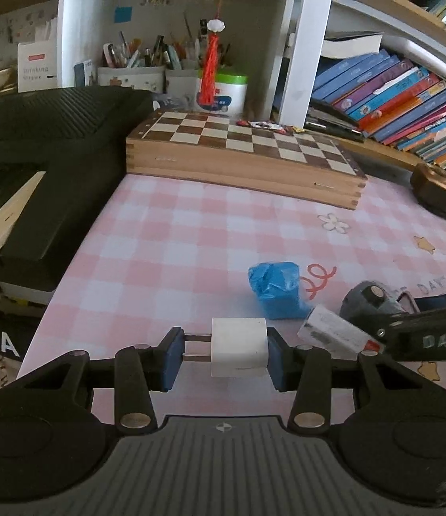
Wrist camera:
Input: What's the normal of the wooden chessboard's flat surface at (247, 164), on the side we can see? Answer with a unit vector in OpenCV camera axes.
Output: [-0.04, 0.59, -0.81]
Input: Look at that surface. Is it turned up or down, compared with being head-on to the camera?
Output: down
